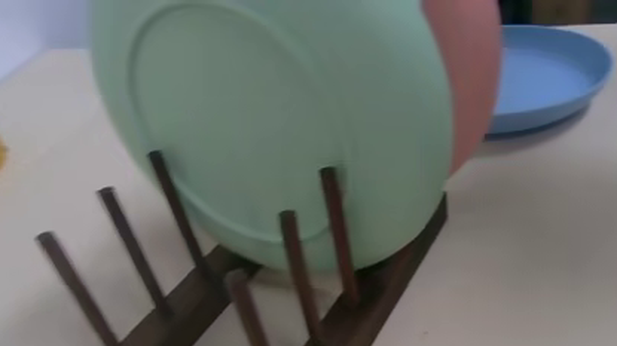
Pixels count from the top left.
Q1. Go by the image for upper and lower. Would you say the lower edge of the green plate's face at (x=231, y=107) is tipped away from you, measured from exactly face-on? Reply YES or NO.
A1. YES

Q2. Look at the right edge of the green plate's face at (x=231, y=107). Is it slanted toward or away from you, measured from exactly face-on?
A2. Toward.

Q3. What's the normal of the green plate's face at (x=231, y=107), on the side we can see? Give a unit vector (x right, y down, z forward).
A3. [-0.47, 0.48, -0.74]

